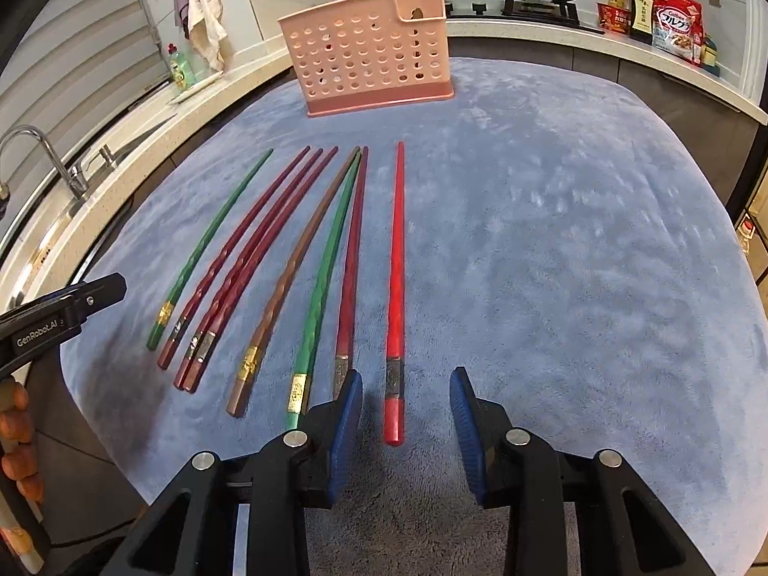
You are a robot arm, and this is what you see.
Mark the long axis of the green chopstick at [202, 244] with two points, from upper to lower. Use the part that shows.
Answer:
[272, 148] and [149, 349]
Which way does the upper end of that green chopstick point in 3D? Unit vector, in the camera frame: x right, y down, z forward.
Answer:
[0.18, -0.81, 0.56]
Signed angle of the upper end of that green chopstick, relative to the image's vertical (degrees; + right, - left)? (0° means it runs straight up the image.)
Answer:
32
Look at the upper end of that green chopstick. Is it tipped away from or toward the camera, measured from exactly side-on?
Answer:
Away
